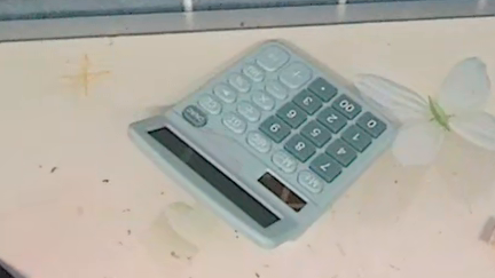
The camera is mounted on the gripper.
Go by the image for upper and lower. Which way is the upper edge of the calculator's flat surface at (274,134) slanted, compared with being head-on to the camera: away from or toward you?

away from me

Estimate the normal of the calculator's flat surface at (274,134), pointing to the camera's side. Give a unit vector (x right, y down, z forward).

x=0.10, y=-0.65, z=-0.76

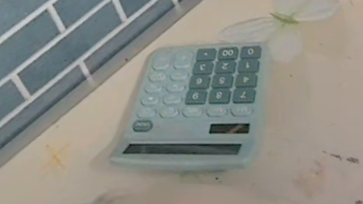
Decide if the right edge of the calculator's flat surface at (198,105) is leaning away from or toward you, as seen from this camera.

toward me

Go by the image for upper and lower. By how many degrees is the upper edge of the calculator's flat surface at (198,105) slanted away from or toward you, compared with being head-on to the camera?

away from me by 45°

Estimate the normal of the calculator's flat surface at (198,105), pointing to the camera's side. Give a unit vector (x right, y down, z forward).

x=-0.23, y=-0.69, z=-0.69

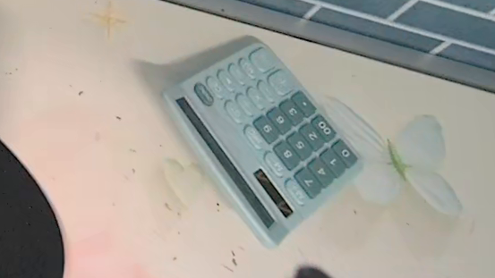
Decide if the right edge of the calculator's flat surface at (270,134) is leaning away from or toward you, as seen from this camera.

away from me

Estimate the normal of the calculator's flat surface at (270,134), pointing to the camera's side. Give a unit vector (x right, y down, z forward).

x=0.57, y=-0.42, z=-0.71

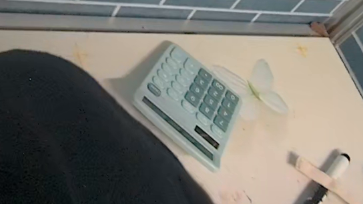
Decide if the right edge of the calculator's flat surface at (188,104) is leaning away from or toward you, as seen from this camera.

away from me

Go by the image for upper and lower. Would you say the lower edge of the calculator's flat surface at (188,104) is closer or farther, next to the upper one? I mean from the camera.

closer

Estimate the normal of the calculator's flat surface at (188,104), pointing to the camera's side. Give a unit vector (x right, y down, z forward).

x=0.54, y=-0.53, z=-0.65

